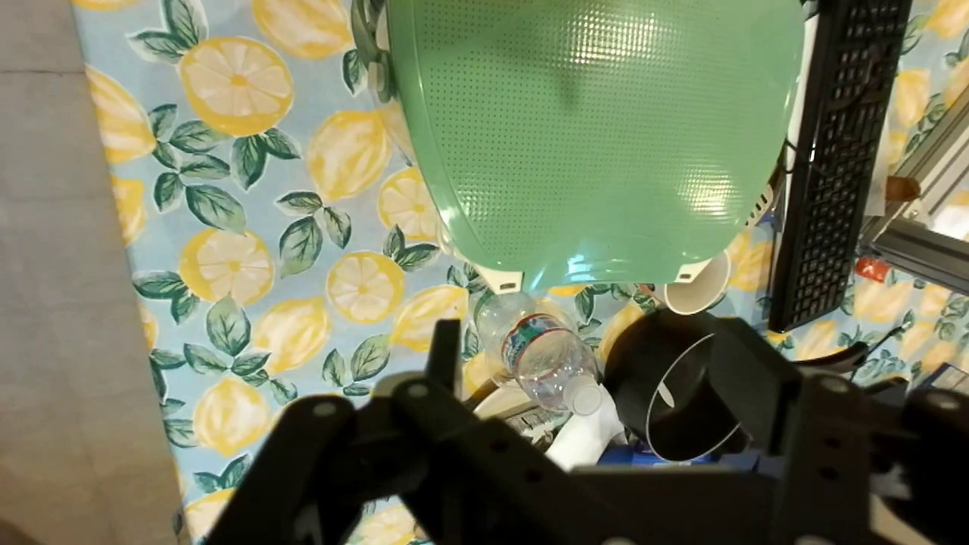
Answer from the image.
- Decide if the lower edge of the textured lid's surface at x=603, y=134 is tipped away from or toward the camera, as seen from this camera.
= away
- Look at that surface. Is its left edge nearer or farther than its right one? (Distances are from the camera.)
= nearer
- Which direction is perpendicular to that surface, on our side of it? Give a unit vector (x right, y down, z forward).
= (0.34, 0.38, -0.86)
